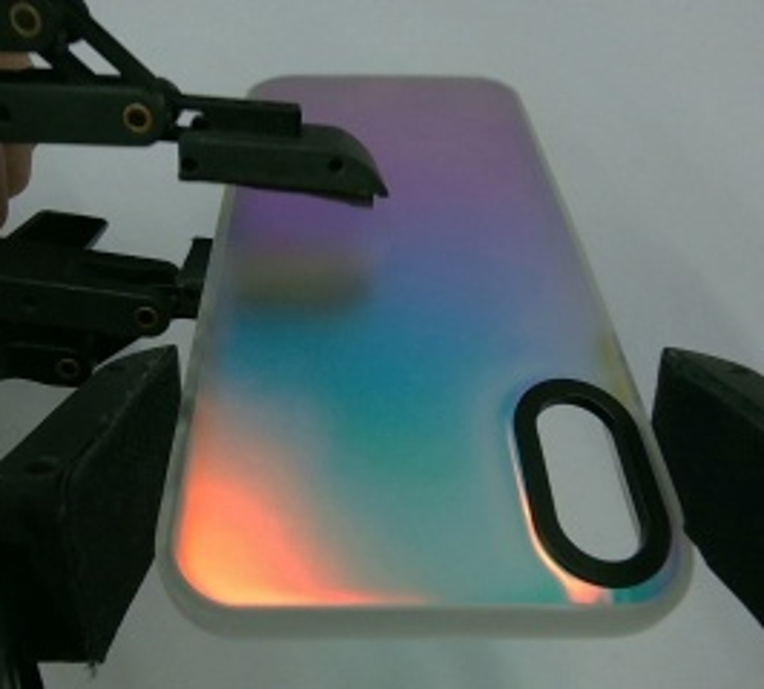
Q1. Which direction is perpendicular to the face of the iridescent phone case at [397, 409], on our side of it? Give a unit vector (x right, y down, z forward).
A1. (0.04, -0.52, -0.85)

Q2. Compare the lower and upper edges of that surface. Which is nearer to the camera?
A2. the lower edge

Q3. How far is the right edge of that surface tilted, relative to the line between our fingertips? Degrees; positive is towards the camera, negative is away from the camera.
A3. 0

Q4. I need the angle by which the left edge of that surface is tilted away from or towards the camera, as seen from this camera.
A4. 4 deg towards the camera

